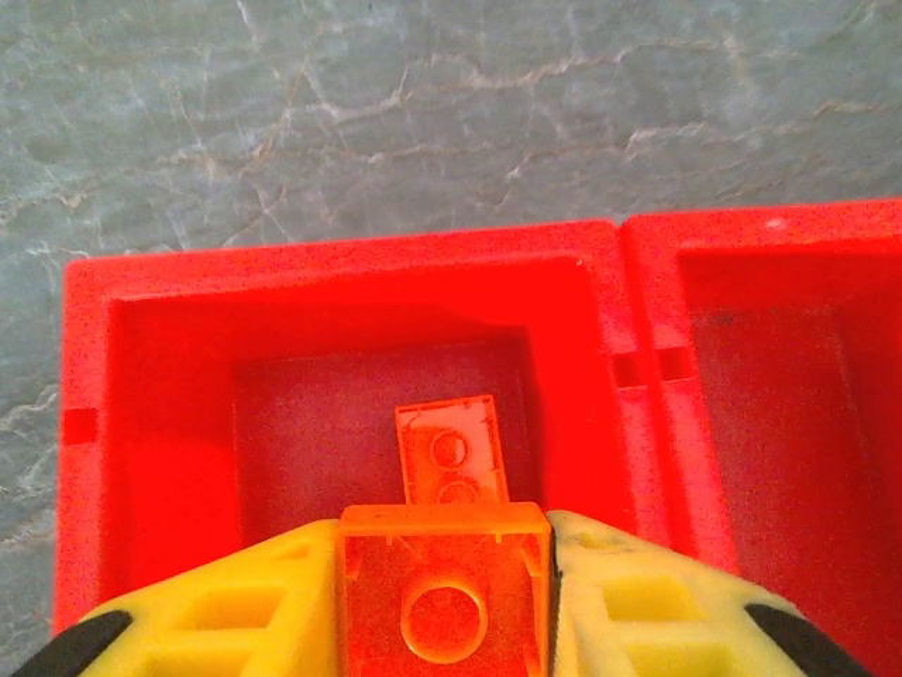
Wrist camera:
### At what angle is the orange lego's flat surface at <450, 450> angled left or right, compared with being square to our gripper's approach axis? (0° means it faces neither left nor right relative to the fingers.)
5 degrees right.

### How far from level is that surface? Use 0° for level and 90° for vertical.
2 degrees.

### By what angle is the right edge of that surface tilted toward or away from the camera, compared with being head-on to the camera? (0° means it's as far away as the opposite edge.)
3 degrees away from the camera.

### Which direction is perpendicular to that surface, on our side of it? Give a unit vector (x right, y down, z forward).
x=0.05, y=-0.21, z=-0.98

